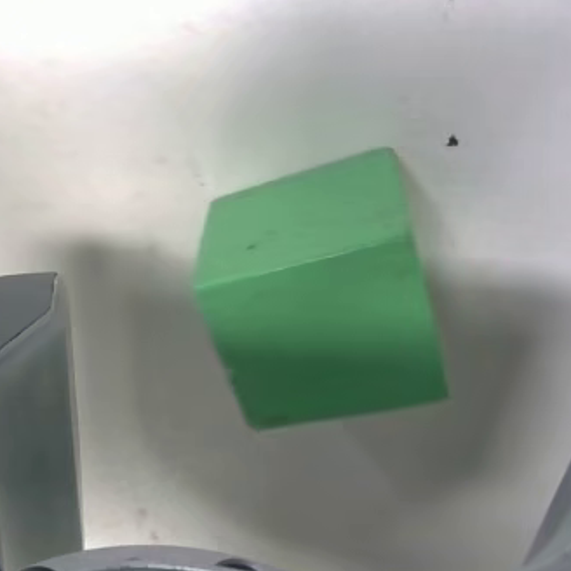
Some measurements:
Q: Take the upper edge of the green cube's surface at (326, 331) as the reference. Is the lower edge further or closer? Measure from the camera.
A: further
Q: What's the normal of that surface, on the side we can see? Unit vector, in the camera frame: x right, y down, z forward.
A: [0.00, 0.51, -0.86]
